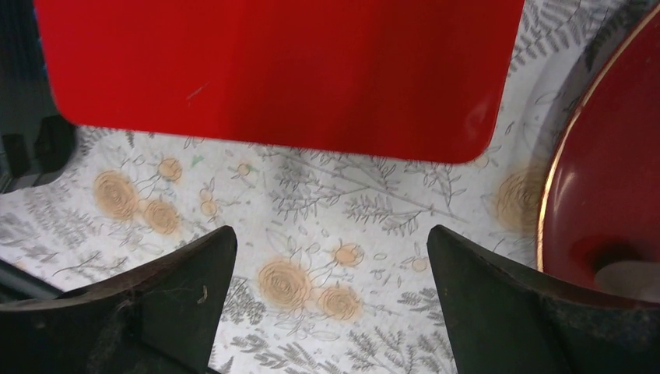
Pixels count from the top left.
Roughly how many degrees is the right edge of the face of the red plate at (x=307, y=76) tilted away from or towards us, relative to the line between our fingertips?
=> Towards by 12 degrees.
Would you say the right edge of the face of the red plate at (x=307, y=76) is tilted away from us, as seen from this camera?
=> No.
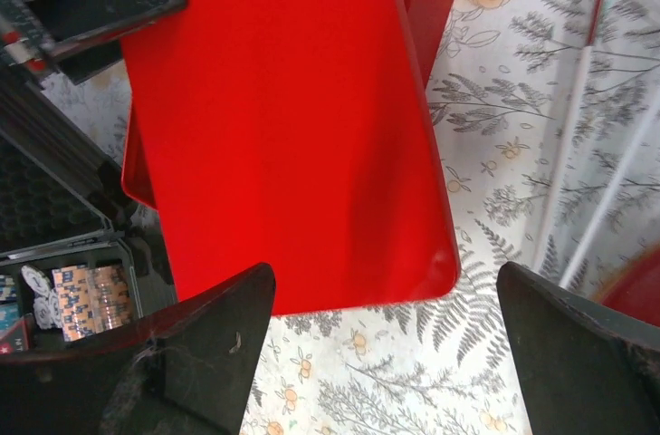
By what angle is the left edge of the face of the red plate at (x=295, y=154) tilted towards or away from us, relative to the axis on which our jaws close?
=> Away by 23 degrees.
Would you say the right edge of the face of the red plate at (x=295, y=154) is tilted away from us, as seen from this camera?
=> No.
